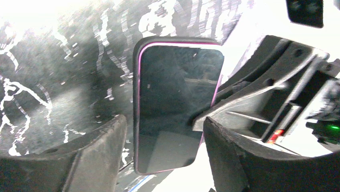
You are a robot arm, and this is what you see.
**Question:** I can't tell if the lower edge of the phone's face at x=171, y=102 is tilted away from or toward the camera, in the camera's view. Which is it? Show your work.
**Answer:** Normal (right, down, forward): [0.35, 0.46, -0.82]
Result: Away.

